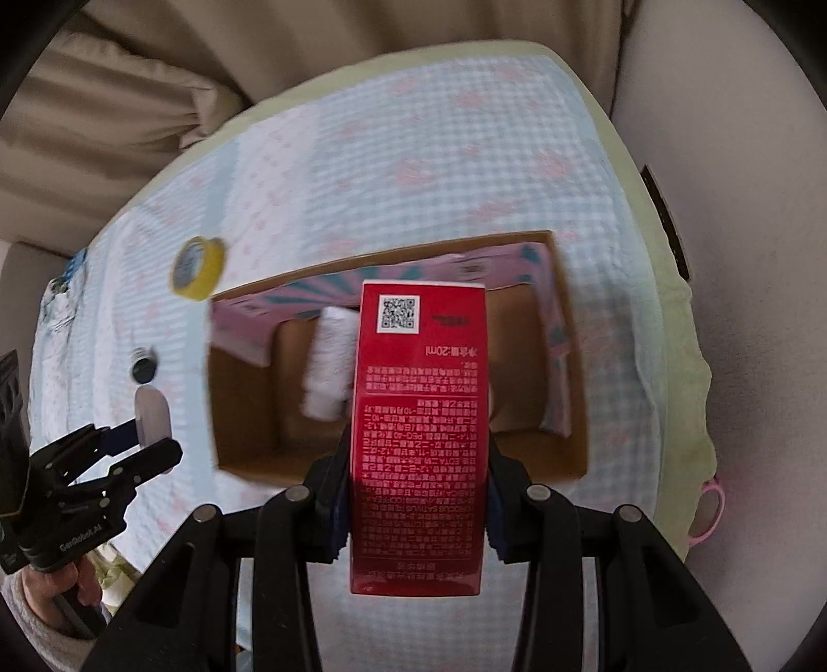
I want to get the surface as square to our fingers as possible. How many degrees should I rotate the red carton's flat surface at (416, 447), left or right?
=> Turn it left by 1 degree.
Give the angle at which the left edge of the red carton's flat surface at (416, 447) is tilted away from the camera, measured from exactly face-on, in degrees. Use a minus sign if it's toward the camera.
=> -1
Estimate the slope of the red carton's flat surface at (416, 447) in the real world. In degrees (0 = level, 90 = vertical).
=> 16 degrees.
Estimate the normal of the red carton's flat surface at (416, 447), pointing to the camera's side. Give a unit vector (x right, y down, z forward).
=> (0.01, -0.26, -0.96)
